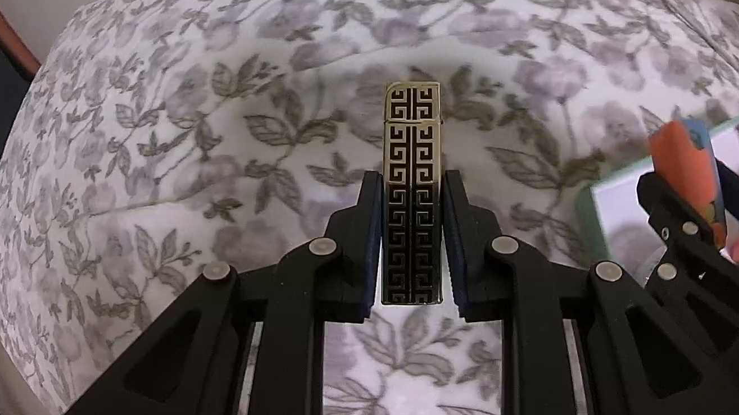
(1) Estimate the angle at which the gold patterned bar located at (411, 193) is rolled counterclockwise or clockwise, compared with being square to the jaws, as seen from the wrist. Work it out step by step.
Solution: Ends: upper (412, 82); lower (409, 304)
Axis, lower to upper (right, down, forward): [0.03, -1.00, -0.02]
Fingers: [0.09, -0.57, 0.82]
Result: CW by 1°.
